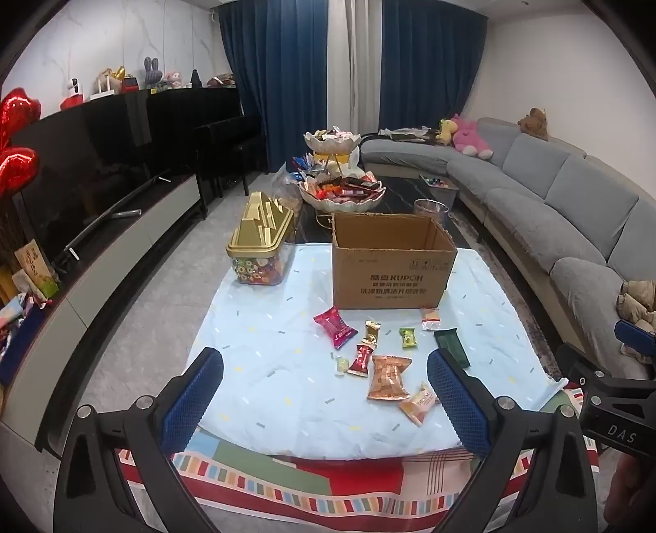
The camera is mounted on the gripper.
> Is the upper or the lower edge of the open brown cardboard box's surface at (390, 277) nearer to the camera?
the upper edge
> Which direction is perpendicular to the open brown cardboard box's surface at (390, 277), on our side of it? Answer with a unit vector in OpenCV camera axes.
[-0.01, 0.61, -0.79]
